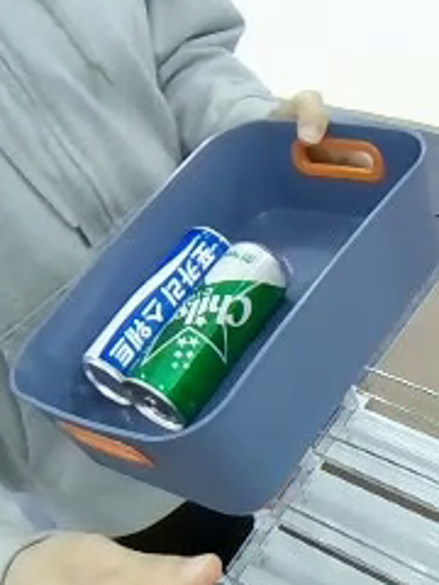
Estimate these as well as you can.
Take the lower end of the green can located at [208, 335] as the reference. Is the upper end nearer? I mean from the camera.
no
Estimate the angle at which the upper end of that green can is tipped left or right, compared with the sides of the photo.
right by 38 degrees
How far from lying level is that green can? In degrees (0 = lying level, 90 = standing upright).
1 degree
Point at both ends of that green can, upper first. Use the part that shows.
[274, 255] and [146, 417]
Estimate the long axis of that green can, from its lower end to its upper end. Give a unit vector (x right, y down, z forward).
(0.59, -0.71, 0.39)
